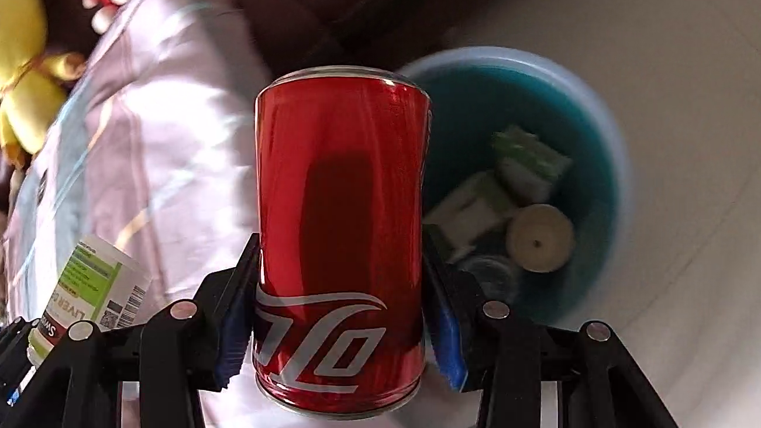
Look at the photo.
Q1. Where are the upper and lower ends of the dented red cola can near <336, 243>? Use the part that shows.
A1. <339, 66> and <333, 418>

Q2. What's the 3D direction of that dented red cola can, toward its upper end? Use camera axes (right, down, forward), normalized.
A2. (0.01, -1.00, -0.03)

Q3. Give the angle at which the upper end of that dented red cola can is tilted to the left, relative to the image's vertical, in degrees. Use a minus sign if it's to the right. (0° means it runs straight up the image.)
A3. -1

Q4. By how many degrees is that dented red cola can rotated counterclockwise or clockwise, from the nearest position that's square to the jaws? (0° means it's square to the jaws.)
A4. 1 degree clockwise

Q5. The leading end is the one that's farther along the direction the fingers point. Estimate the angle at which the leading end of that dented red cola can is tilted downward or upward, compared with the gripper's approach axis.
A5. 67 degrees upward

